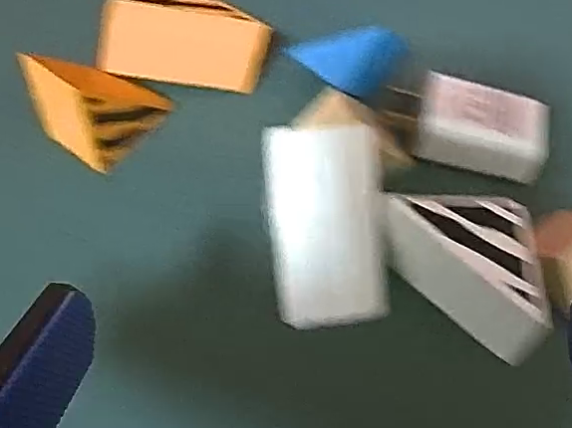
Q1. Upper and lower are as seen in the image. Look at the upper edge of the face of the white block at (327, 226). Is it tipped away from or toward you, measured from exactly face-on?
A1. Toward.

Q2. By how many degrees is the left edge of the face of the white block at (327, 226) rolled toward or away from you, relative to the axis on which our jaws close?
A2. Toward by 11°.

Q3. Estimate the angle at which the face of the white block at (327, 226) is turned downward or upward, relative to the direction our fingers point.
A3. Up by 14°.

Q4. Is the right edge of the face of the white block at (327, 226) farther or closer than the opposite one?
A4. Farther.

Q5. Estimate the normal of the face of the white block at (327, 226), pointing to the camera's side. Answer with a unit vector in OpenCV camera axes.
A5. x=0.13, y=0.18, z=-0.97

